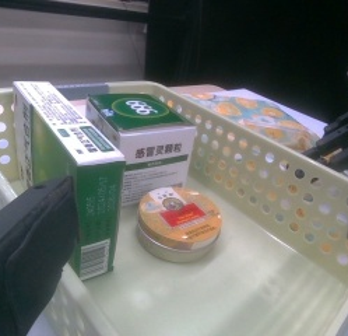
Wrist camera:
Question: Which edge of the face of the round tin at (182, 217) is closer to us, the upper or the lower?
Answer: The lower edge

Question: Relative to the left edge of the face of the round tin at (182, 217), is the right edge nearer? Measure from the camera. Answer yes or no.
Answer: No

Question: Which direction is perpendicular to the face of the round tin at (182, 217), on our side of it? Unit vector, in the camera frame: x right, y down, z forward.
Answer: [0.17, -0.82, -0.55]

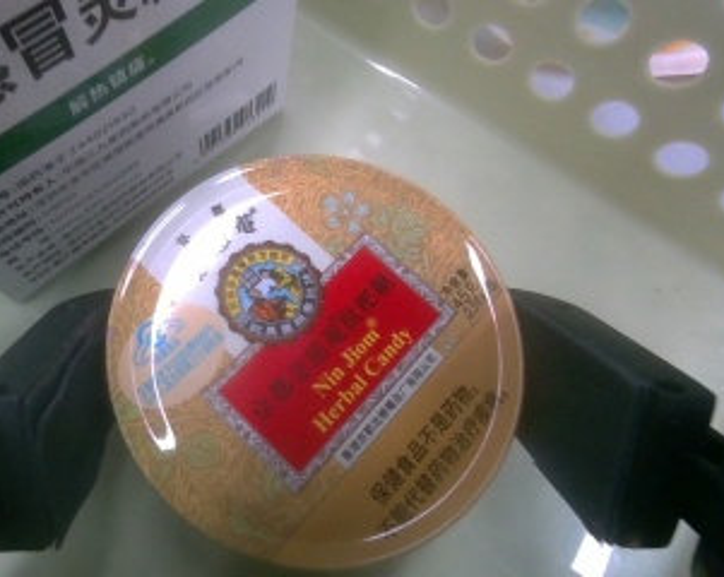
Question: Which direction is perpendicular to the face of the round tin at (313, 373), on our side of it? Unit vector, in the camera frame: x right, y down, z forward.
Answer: [0.23, -0.24, -0.94]

